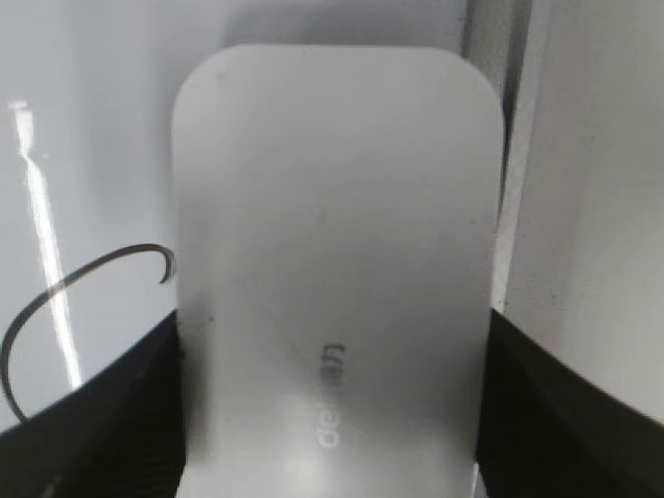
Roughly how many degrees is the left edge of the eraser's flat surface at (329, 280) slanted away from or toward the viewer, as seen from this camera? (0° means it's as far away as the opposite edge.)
Away from the viewer by 2 deg.

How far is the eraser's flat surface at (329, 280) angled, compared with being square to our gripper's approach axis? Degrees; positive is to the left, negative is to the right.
4

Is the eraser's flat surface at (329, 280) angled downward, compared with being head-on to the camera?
Yes.

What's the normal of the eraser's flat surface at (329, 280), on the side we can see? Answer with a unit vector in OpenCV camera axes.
x=-0.04, y=0.16, z=-0.99

